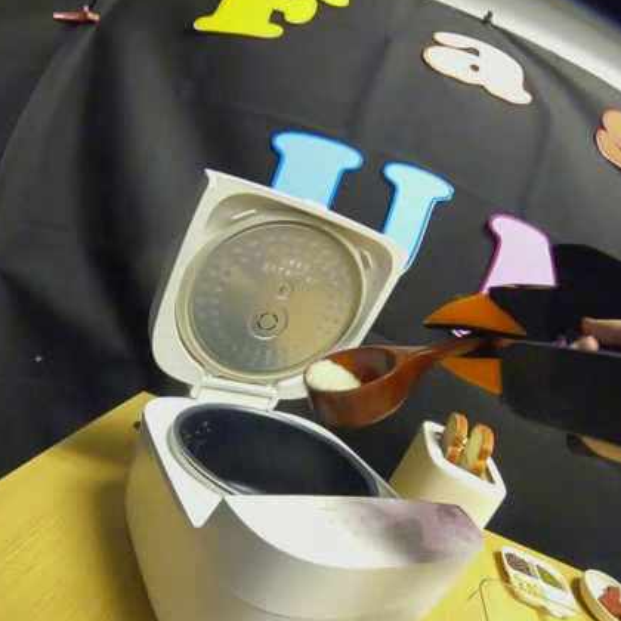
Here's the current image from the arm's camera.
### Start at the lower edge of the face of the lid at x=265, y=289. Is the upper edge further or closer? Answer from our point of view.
closer

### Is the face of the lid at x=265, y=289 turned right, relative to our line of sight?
yes

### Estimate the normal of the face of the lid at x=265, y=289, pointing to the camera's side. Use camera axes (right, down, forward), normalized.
(0.42, 0.38, -0.82)

